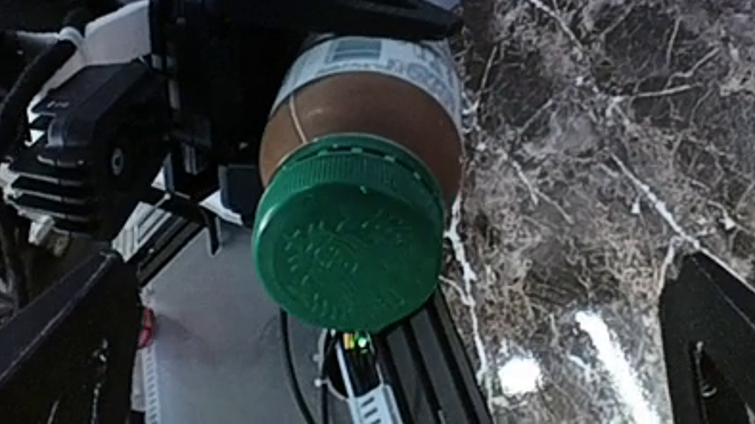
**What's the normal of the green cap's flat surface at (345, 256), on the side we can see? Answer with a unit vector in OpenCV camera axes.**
(-0.02, 0.46, -0.89)

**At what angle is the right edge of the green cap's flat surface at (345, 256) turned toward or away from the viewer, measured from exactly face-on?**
5 degrees toward

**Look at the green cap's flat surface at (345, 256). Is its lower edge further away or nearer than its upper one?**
further away

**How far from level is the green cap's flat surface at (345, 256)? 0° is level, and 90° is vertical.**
62 degrees

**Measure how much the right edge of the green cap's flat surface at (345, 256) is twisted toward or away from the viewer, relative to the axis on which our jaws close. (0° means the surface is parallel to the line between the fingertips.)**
1 degree away

